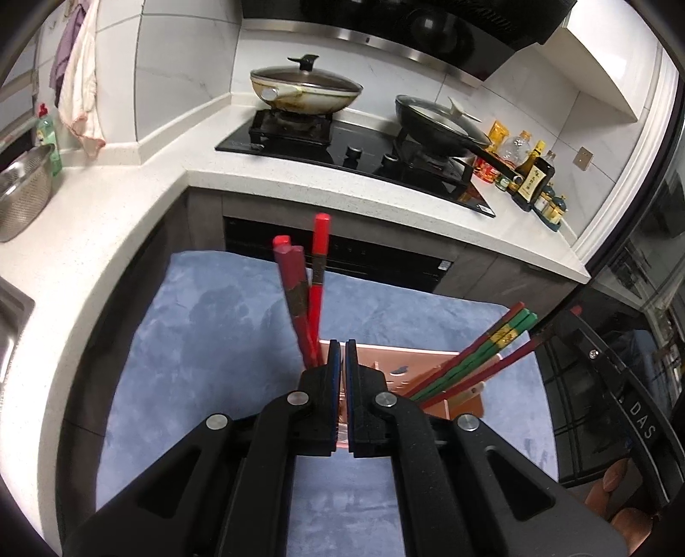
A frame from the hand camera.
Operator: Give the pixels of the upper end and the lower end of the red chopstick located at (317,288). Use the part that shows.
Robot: (323,213) and (312,364)
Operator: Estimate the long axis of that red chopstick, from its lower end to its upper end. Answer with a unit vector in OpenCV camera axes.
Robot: x=0.10, y=-0.92, z=-0.38
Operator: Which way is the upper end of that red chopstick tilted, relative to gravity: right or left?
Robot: left
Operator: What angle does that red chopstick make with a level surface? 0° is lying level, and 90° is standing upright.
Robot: 62°
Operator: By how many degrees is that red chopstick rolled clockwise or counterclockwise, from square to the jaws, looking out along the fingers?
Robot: 5° clockwise
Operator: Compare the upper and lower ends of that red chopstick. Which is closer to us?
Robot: upper
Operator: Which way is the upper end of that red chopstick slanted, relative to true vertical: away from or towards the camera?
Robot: away
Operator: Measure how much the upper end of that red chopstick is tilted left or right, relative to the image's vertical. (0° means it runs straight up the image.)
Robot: 4° right
